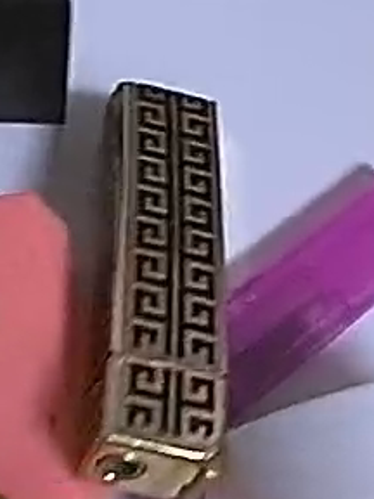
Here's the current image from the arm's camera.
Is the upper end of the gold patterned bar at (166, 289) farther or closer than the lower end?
Farther

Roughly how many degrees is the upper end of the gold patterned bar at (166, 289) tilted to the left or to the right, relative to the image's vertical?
2° to the right

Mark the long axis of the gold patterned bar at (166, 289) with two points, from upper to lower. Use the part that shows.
(168, 82) and (153, 495)

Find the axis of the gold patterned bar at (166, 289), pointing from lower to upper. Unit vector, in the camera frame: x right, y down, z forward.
x=0.01, y=-0.78, z=0.63

